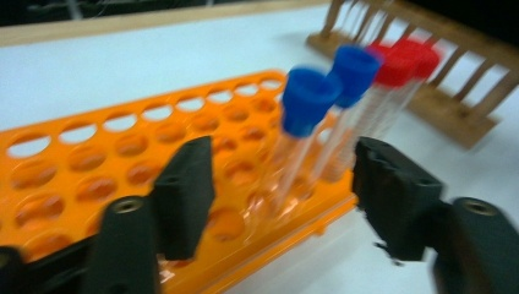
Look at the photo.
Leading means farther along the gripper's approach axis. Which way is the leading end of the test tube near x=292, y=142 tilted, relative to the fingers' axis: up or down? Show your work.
Ends: lower x=267, y=213; upper x=318, y=70
Axis, upper to lower (right, down, forward): (-0.14, 0.64, 0.76)
Fingers: (0.00, -0.30, 0.95)
Result: Down
